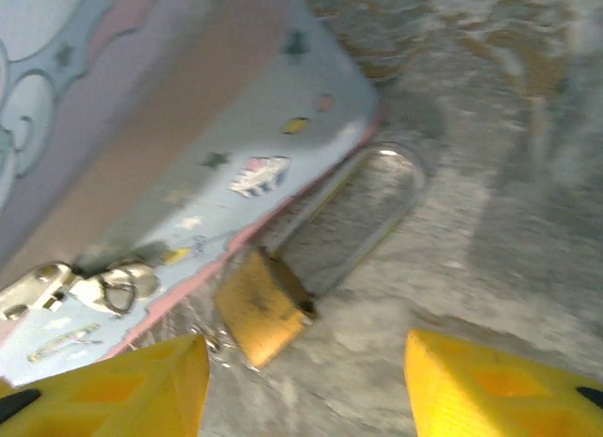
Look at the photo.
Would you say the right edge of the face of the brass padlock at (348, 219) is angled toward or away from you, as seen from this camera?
toward me
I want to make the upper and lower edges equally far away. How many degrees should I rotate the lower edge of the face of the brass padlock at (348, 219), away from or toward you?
turn it away from me by 3 degrees
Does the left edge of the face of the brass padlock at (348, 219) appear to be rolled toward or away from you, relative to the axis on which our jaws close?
away from me
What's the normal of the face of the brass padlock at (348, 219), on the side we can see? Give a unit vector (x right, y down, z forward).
x=-0.49, y=-0.06, z=-0.87
